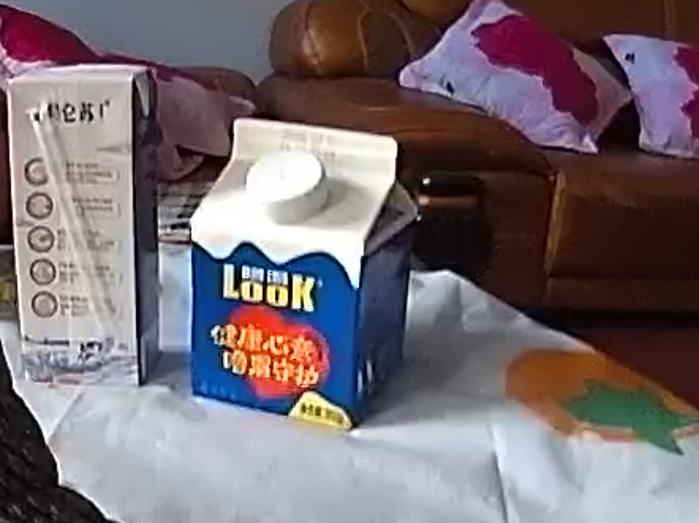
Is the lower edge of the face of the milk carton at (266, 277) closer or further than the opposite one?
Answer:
further
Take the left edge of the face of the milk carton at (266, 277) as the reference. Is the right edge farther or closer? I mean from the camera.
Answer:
closer
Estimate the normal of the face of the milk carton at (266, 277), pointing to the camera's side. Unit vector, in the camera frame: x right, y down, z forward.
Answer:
x=-0.34, y=0.25, z=-0.91
